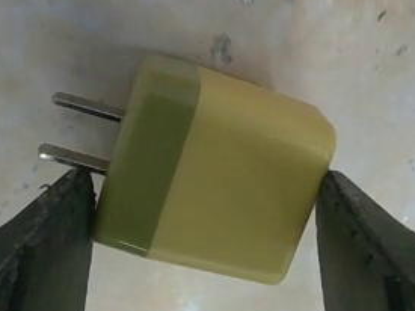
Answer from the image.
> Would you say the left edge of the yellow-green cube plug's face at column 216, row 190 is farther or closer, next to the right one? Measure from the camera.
Closer
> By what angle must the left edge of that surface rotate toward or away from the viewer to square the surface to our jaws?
Turn it 7° away from the viewer
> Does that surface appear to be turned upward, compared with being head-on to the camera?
No
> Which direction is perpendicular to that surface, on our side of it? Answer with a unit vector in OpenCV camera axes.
(0.13, 0.39, -0.91)
